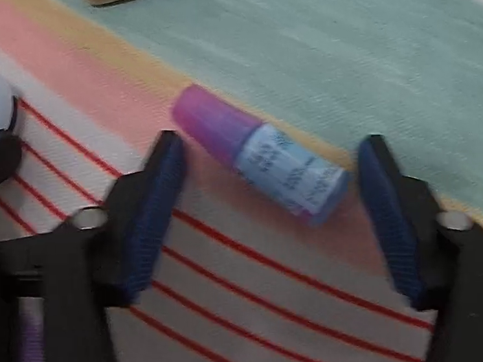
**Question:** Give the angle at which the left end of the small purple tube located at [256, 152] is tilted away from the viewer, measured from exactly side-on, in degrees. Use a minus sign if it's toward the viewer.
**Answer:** 21

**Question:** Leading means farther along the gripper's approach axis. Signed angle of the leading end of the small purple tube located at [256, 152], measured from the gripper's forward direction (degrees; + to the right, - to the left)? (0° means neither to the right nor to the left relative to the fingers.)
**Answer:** -54

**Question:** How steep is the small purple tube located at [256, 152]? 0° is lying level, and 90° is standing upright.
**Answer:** 11 deg.

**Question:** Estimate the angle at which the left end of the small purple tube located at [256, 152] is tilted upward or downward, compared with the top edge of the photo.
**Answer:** Upward by 35 deg.

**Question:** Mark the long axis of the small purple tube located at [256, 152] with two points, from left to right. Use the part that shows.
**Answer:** [179, 96] and [336, 205]

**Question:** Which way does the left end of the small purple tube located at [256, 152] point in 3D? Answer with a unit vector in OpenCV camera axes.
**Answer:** x=-0.75, y=-0.57, z=0.33

